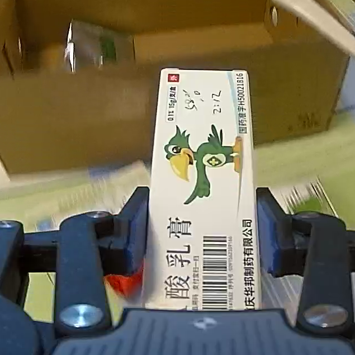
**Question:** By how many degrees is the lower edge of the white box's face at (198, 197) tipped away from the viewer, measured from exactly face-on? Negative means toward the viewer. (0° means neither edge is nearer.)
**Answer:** -23

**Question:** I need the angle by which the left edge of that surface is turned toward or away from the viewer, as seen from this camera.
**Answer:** 0 degrees

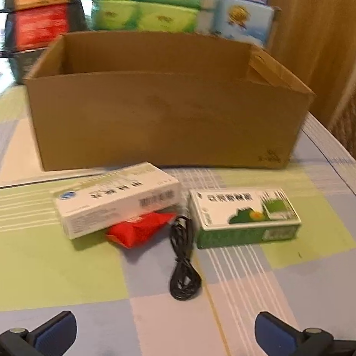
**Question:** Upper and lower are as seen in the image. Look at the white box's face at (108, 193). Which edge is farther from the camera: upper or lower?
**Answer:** upper

